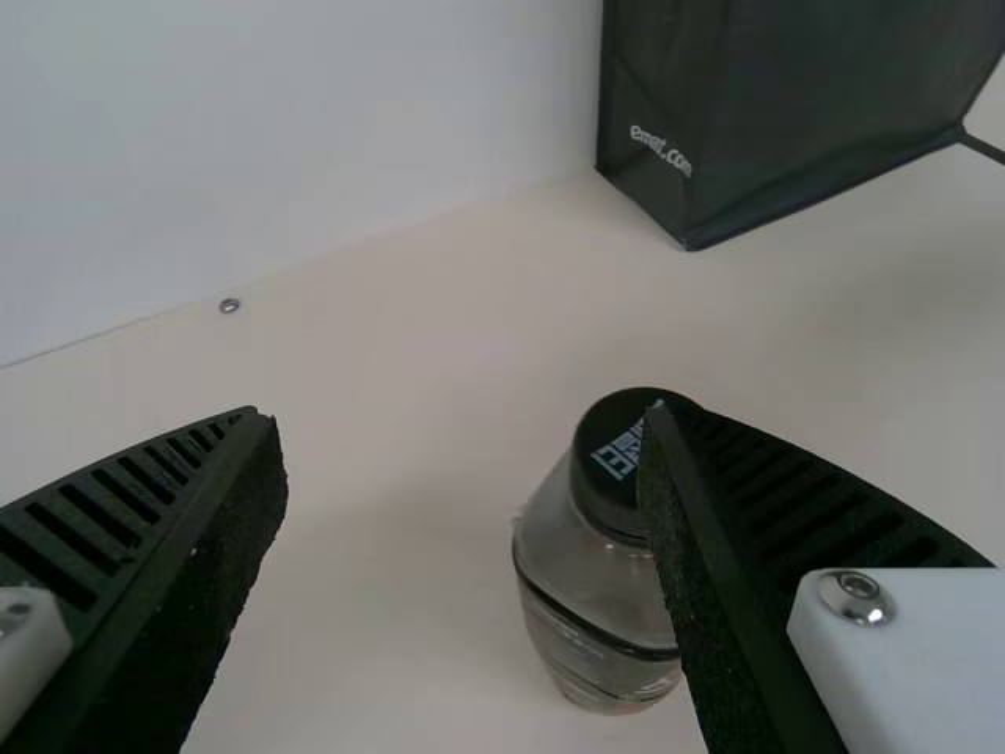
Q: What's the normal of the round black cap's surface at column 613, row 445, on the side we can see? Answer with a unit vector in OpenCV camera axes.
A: [-0.11, -0.62, -0.78]
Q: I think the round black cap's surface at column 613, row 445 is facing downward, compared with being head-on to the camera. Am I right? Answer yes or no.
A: No
